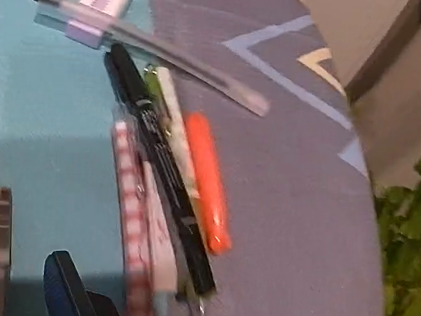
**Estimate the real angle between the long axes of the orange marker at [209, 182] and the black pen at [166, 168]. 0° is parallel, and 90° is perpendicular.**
14°.

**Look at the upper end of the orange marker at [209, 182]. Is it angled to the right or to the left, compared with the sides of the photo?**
Left.

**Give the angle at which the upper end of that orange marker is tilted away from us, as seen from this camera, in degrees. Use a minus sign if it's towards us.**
22

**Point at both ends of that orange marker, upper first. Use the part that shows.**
[194, 112] and [219, 254]

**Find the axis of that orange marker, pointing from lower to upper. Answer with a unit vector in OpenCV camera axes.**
[-0.20, -0.89, 0.41]

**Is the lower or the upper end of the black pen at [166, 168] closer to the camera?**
Lower.

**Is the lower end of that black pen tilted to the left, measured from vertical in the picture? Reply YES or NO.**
NO

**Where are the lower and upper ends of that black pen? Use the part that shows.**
[208, 294] and [110, 46]

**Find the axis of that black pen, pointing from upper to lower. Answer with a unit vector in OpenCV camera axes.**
[0.39, 0.78, -0.50]

